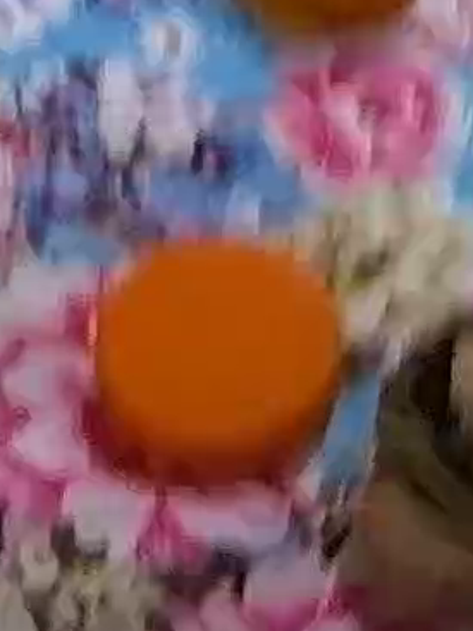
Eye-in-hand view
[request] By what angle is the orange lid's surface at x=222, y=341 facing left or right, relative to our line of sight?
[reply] left by 4 deg
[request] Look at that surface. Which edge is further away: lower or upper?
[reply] upper
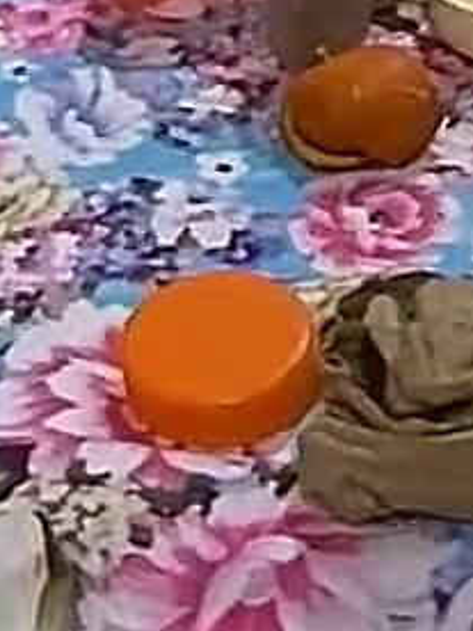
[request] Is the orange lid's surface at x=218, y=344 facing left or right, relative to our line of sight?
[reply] left
